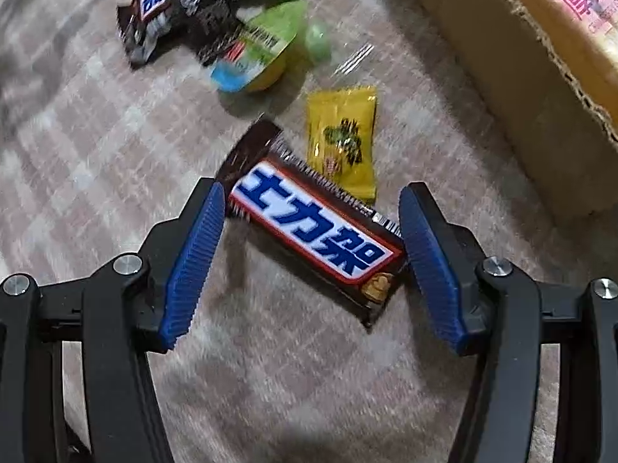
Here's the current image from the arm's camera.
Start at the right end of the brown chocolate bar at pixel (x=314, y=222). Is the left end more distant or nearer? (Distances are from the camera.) More distant.
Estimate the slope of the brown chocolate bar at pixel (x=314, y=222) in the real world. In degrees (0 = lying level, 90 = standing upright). 3°.
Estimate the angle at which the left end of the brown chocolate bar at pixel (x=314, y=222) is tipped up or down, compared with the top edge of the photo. Up by 39°.
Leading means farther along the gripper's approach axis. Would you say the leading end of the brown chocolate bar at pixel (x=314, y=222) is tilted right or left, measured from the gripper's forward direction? Left.
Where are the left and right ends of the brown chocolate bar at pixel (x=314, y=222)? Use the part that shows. (x=227, y=149) and (x=403, y=291)
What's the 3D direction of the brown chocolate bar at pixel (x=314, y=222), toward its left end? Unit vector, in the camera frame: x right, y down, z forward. x=-0.76, y=-0.64, z=0.14
